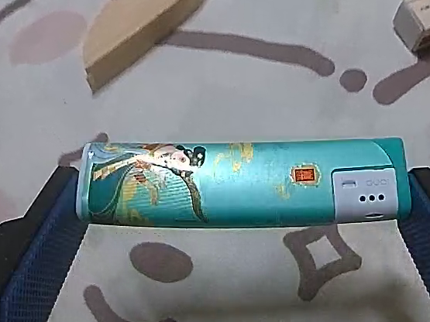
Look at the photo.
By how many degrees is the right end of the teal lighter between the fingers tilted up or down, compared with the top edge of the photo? 1 deg up
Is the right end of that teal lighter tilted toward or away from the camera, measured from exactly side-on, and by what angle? 1 deg toward
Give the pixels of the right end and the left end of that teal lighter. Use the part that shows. [409, 177] and [76, 183]
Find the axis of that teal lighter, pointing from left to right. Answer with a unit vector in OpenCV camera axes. x=1.00, y=-0.01, z=-0.07
